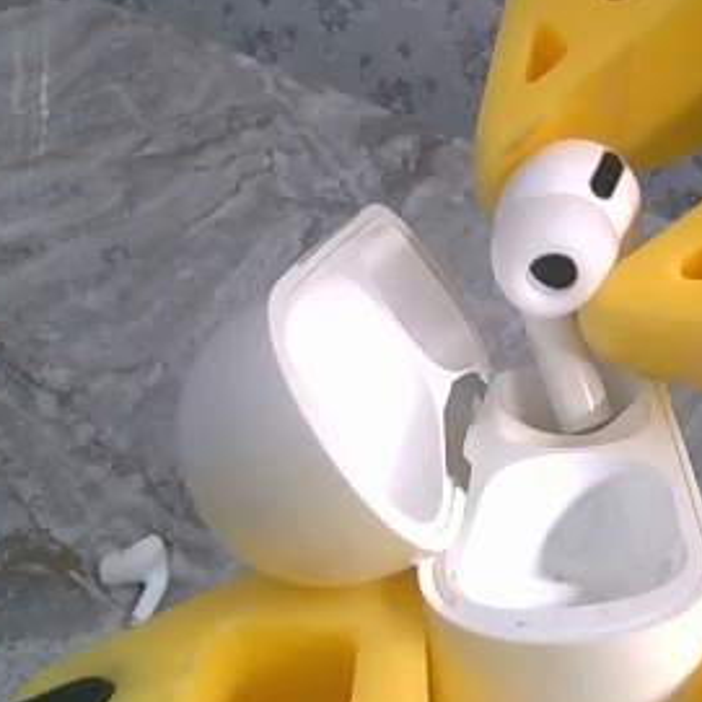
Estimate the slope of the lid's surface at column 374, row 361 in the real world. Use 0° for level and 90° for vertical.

31°

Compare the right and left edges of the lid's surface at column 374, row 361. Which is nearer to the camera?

left

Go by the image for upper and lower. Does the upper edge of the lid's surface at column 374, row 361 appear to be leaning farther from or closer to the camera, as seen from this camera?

farther

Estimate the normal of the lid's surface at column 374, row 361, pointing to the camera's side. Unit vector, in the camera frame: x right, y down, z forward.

[0.63, -0.52, -0.57]

